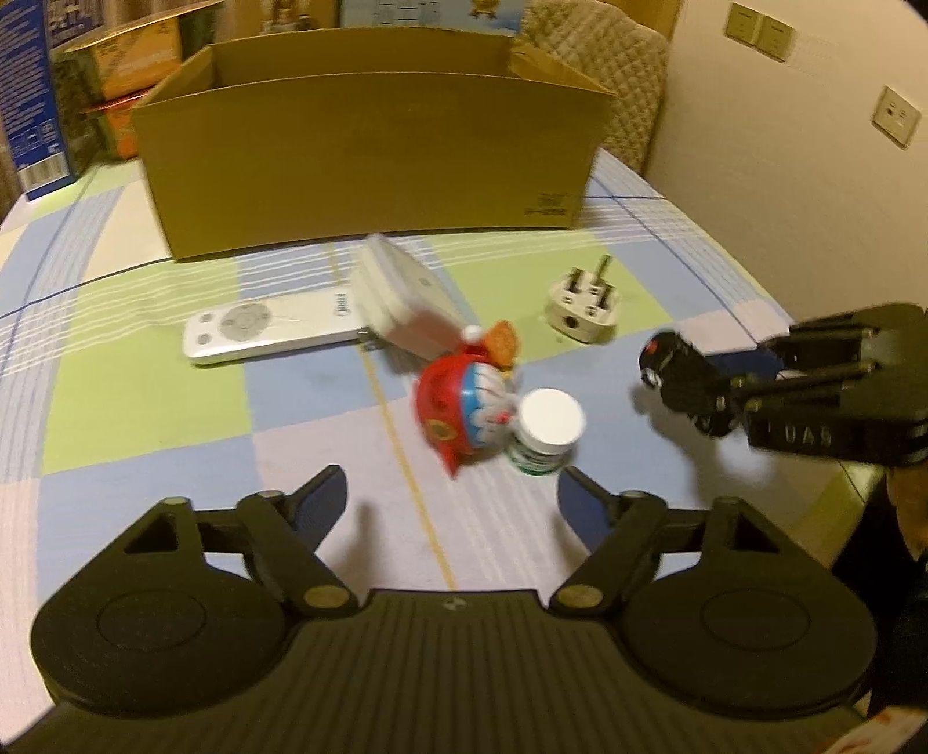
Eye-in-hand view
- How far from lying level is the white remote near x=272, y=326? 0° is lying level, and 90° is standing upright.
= 0 degrees.
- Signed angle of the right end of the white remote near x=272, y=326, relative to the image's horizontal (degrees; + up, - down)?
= 10
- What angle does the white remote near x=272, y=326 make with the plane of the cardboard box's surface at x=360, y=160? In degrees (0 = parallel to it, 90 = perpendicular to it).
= 4 degrees.
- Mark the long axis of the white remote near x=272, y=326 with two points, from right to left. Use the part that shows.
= x=363, y=310 and x=182, y=344
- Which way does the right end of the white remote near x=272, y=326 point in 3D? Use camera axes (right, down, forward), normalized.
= (0.93, -0.18, 0.31)
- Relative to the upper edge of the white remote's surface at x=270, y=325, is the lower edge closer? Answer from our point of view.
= Yes.
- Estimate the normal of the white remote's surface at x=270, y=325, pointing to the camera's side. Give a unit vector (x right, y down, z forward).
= (0.15, -0.57, -0.81)
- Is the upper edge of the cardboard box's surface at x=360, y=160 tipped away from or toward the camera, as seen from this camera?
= Toward the camera.
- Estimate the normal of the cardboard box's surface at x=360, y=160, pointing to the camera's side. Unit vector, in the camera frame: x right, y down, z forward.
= (0.26, 0.81, -0.53)
